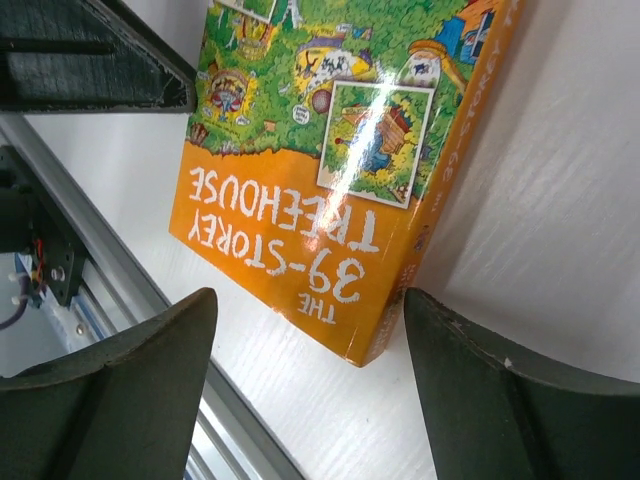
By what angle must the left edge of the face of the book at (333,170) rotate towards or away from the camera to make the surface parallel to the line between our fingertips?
turn it 38° towards the camera

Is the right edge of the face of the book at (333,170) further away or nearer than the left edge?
nearer

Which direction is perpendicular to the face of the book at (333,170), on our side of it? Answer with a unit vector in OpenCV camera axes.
(-0.61, 0.10, -0.78)

